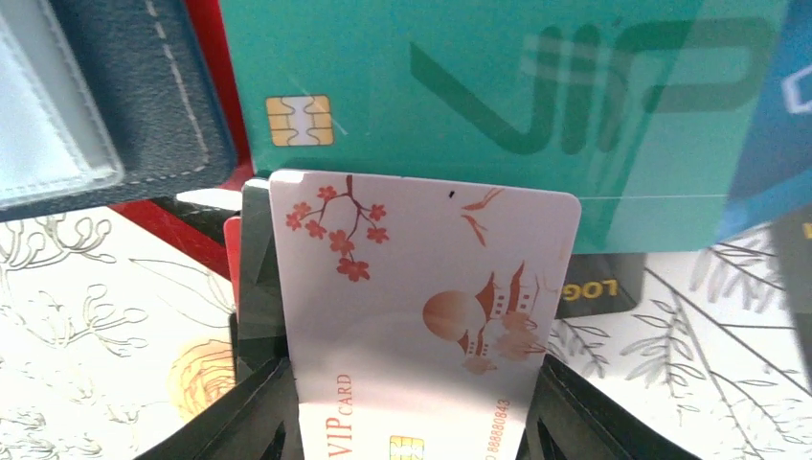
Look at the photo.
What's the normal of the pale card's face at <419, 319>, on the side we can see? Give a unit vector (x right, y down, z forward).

x=-0.06, y=0.45, z=-0.89

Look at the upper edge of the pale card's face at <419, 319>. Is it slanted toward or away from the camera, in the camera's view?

Toward

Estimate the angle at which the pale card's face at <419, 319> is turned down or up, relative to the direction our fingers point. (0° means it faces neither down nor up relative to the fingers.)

Down by 2°

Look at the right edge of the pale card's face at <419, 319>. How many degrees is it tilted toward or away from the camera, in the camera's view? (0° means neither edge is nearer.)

Toward by 2°

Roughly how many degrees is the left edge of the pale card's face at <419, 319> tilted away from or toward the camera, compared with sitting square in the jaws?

Away by 2°

